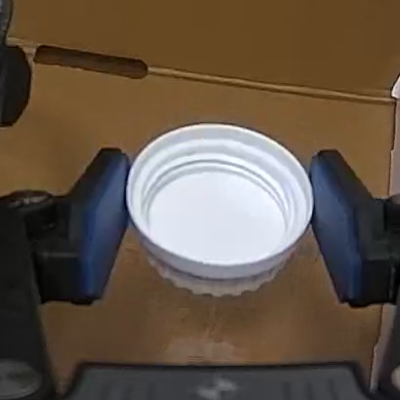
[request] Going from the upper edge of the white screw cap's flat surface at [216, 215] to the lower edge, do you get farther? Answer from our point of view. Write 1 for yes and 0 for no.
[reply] 0
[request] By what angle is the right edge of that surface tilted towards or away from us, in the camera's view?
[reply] Away from us by 6°.
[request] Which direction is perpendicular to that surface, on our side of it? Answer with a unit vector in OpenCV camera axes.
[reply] x=0.07, y=-0.50, z=-0.86
